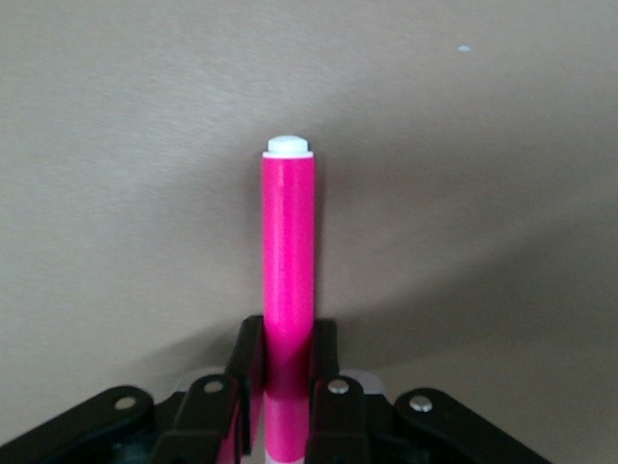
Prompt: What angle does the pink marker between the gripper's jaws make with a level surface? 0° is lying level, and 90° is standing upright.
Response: 3 degrees

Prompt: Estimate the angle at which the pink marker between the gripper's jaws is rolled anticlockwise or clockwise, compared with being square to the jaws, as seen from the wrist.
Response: clockwise by 2 degrees

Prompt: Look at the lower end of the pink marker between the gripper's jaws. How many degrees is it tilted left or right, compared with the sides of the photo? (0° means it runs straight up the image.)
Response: 0 degrees

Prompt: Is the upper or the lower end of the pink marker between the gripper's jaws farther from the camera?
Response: lower

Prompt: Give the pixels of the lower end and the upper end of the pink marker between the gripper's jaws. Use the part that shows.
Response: 287,463 and 288,136

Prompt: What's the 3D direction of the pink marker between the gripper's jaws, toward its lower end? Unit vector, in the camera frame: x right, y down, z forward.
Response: x=0.00, y=0.97, z=0.24

